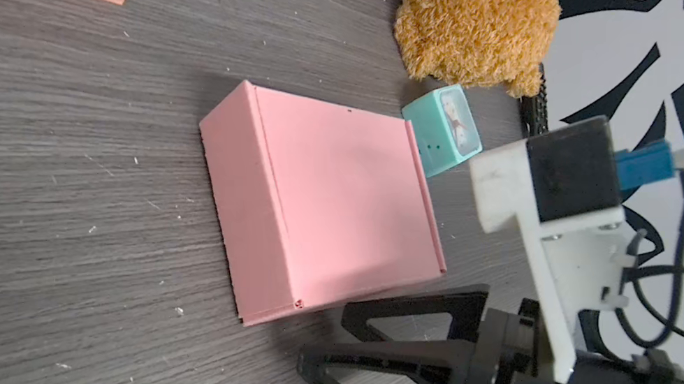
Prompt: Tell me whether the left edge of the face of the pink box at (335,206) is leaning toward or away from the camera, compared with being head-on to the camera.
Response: toward

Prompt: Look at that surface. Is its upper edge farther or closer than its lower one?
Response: farther

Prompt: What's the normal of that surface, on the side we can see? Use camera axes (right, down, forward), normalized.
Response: (0.78, -0.36, -0.52)

